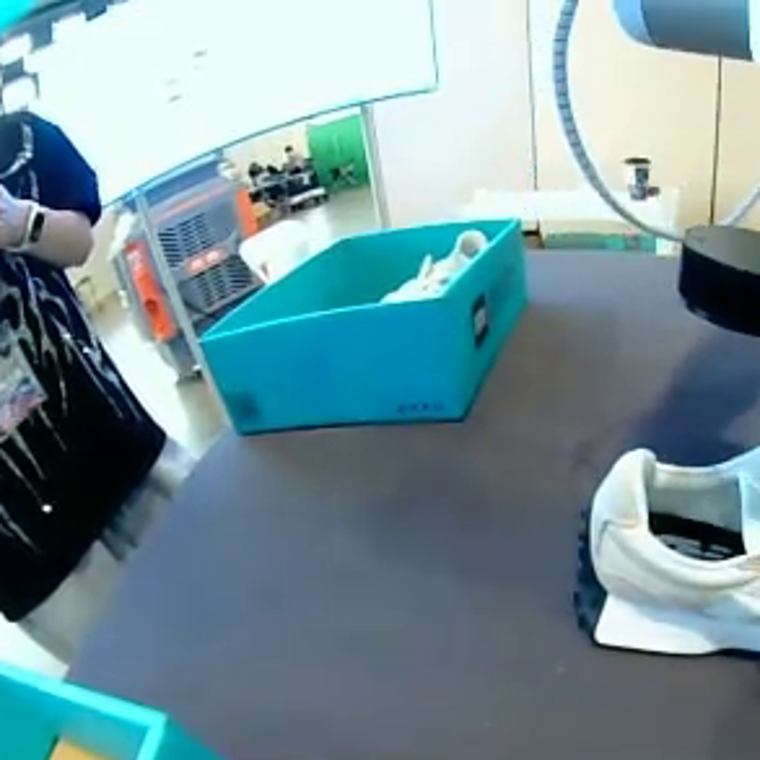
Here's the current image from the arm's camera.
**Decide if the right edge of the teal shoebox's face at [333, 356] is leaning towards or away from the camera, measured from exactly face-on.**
Towards the camera.

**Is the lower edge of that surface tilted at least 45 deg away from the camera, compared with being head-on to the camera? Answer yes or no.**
No.

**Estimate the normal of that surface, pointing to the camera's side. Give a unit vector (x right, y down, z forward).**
(-0.35, 0.52, -0.78)

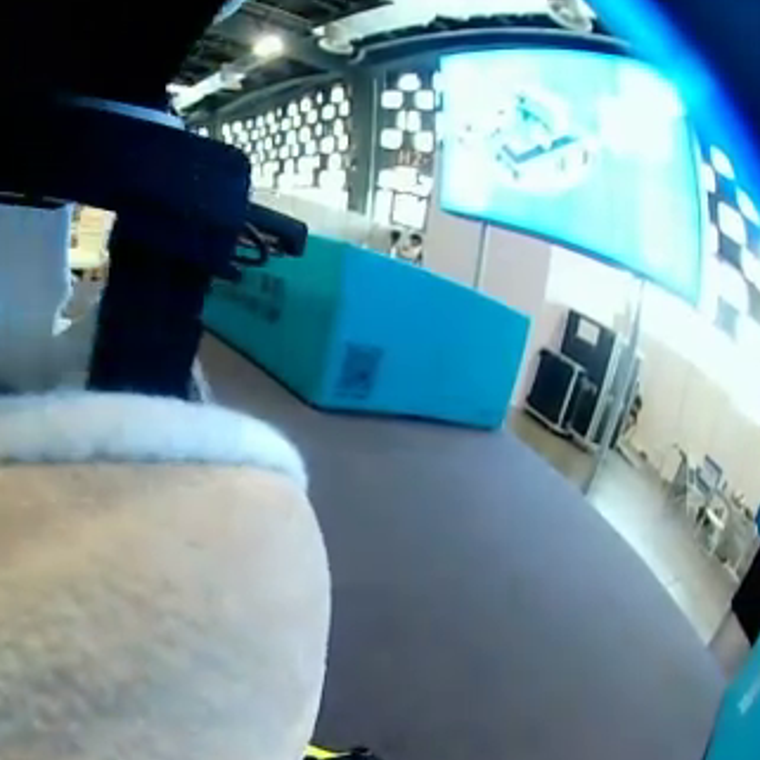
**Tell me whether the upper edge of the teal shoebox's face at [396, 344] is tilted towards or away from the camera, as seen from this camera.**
Towards the camera.

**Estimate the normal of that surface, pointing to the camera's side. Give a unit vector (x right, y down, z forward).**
(0.62, 0.37, -0.69)

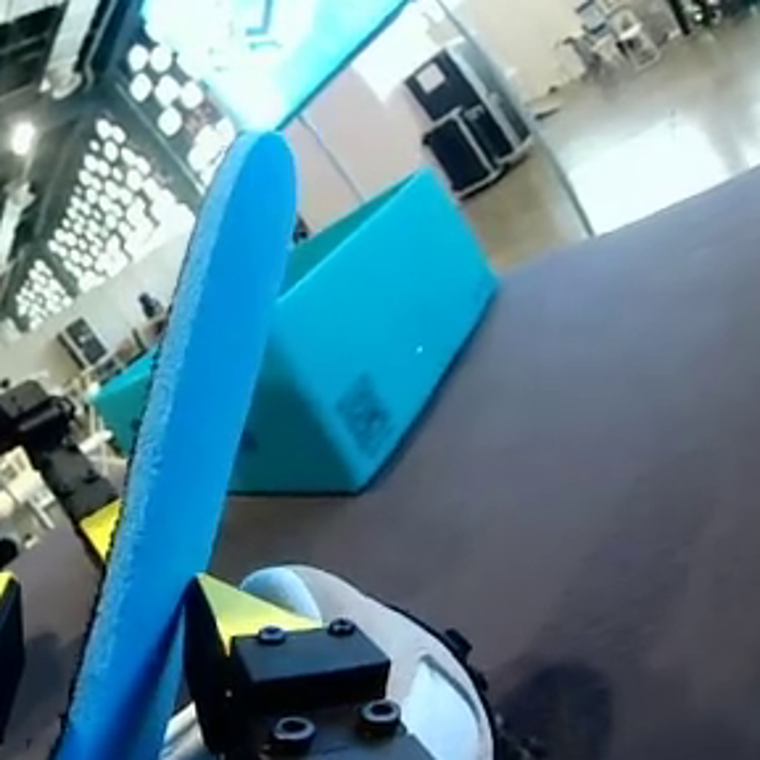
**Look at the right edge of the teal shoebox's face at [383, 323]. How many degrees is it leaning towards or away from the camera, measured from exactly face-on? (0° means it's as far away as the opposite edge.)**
Away from the camera by 48 deg.

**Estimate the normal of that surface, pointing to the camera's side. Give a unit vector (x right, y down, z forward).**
(0.72, -0.17, -0.67)

